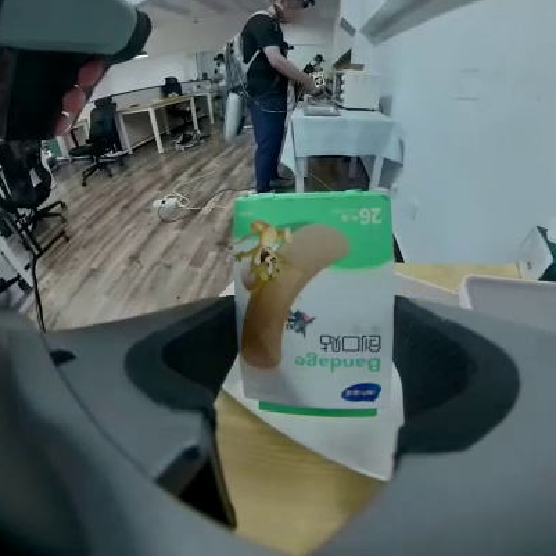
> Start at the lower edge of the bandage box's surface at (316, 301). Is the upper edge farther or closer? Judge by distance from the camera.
Closer
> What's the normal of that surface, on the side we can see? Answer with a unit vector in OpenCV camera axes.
(-0.22, 0.20, -0.95)
